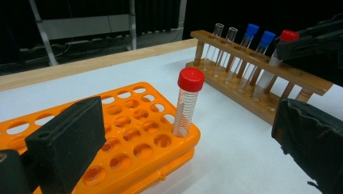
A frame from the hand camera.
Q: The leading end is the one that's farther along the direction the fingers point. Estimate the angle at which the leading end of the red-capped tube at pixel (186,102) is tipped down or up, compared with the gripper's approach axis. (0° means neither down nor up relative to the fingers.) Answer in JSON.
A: {"direction": "down", "degrees": 69}
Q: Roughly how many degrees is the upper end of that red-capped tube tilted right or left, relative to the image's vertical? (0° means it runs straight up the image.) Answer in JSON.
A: {"direction": "right", "degrees": 12}
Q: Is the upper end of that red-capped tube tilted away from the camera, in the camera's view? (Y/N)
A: N
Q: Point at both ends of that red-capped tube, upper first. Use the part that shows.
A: (193,67) and (179,137)
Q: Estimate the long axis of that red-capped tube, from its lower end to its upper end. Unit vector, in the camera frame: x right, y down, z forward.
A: (0.11, -0.78, -0.61)
